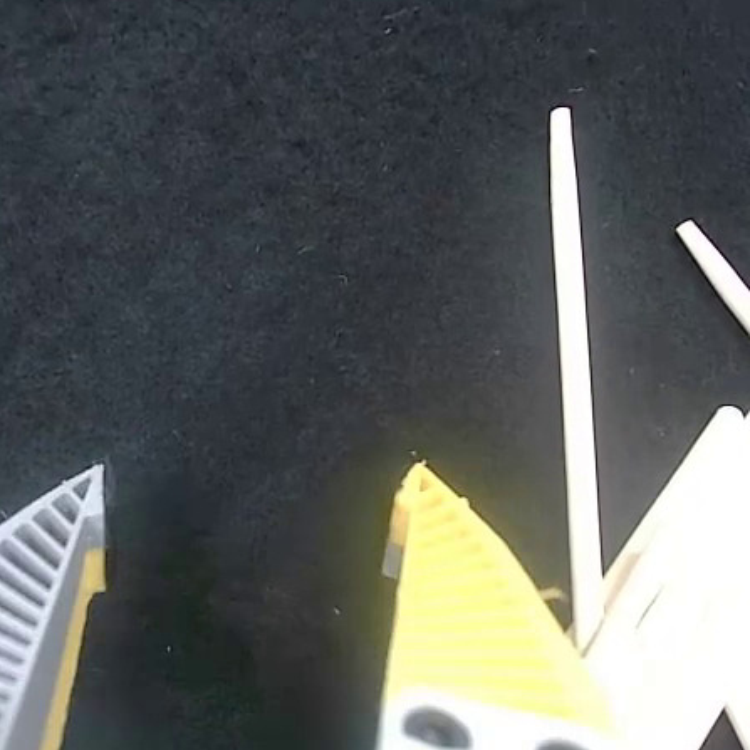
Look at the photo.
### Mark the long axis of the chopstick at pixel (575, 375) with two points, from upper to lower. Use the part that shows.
(559, 107) and (591, 647)

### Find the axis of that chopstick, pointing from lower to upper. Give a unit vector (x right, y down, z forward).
(0.00, -0.97, 0.23)

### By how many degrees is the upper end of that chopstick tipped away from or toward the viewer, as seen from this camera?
away by 14°

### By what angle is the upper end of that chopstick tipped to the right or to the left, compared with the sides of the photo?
left by 3°

